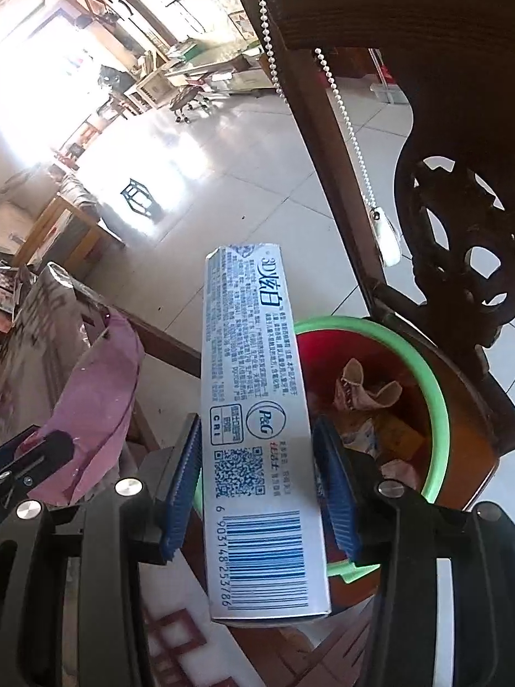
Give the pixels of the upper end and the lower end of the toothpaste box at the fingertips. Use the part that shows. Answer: x=243, y=245 and x=270, y=625
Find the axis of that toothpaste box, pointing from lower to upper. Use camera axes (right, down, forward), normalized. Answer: (-0.07, -0.85, 0.51)
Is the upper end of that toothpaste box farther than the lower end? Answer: yes
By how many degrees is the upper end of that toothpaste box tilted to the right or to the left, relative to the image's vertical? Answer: 4 degrees to the left
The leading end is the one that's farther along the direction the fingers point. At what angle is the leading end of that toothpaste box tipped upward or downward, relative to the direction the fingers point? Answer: 44 degrees upward
